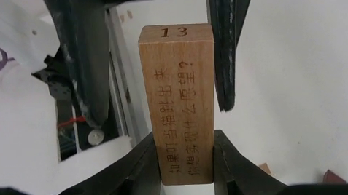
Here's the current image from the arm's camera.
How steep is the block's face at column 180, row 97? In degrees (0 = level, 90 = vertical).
66°

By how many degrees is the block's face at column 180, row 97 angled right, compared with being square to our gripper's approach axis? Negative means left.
1

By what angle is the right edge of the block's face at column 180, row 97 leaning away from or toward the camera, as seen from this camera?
toward the camera by 3°

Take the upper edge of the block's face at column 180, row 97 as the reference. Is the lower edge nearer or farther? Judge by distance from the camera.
farther

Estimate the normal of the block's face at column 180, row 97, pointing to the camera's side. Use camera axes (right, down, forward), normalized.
[-0.06, 0.58, -0.81]

